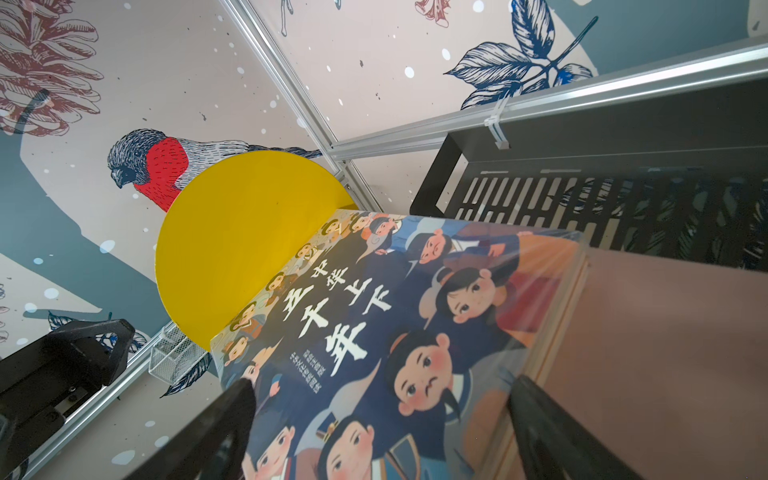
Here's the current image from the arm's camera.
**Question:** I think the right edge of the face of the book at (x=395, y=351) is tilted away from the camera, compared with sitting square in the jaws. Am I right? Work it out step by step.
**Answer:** Normal (right, down, forward): x=-0.50, y=-0.69, z=-0.51
Line between the fingertips: x=1.00, y=0.00, z=0.02
Result: no

